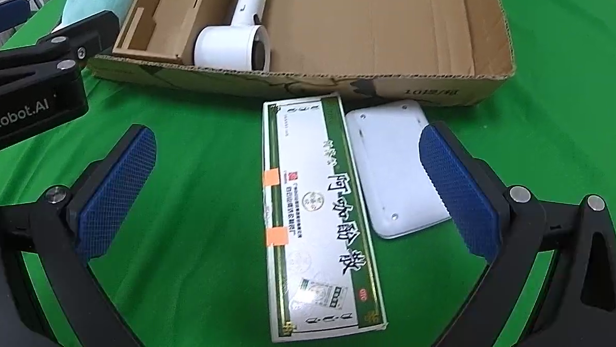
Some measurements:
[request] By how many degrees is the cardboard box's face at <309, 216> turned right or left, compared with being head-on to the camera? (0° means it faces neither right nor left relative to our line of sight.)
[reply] Left by 4°.
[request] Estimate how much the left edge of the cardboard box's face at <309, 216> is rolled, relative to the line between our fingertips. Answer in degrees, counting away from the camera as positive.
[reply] 7
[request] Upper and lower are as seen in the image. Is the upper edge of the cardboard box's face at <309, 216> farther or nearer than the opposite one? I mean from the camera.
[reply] Farther.
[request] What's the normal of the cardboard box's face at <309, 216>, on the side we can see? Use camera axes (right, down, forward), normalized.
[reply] [-0.07, -0.46, -0.89]
